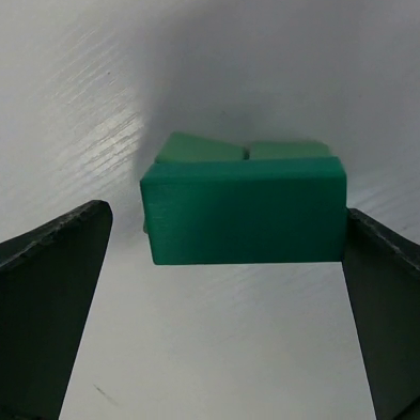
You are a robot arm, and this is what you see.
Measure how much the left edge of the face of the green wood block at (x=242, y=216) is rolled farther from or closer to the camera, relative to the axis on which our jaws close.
Farther by 1 degree

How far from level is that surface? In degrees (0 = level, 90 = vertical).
3 degrees

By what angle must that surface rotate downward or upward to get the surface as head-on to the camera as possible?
Turn it up by 25 degrees

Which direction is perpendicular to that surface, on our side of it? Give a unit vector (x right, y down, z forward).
(-0.09, 0.41, -0.91)

